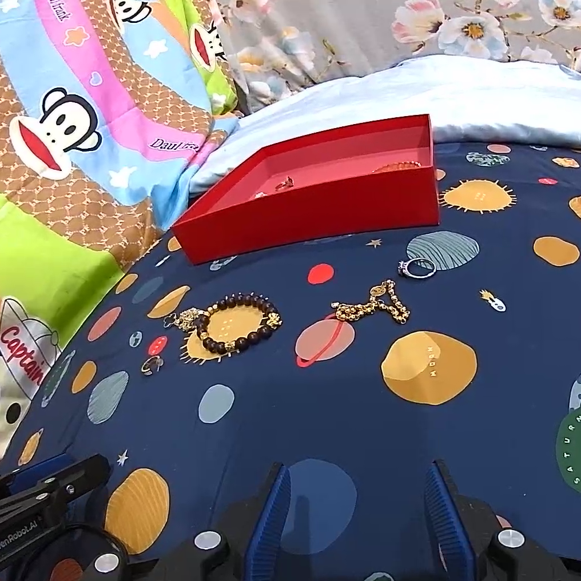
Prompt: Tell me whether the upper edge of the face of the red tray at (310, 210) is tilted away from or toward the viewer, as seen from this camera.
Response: toward the viewer

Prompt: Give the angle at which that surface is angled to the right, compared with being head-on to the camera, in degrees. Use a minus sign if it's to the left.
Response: -16

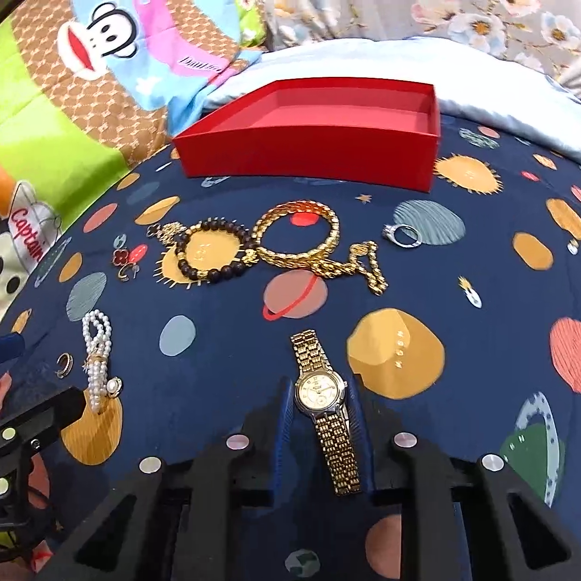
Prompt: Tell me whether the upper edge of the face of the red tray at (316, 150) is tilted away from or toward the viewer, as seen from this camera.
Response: toward the viewer

